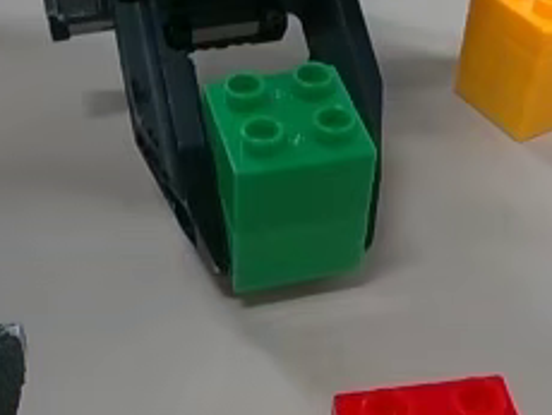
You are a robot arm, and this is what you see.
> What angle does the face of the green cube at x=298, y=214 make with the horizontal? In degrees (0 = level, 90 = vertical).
90°
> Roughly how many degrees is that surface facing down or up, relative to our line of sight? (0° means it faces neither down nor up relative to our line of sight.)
Down by 44°
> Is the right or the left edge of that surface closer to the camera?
Left
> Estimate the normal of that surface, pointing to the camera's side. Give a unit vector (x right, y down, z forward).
[0.24, 0.67, -0.70]
